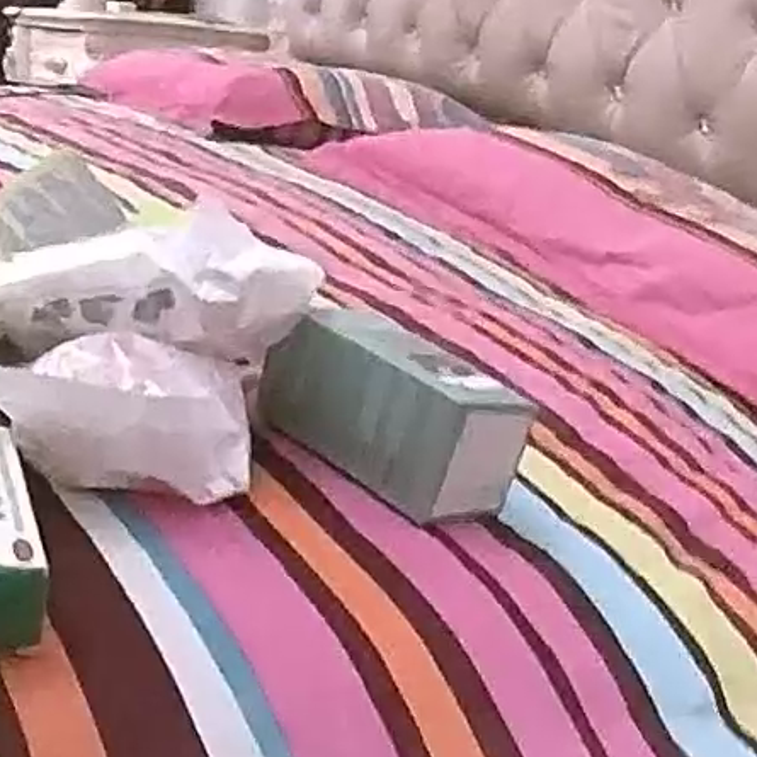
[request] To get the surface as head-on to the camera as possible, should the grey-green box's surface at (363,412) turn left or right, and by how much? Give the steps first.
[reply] Normal (right, down, forward): (-0.64, 0.03, -0.77)
Result: turn it 41 deg right
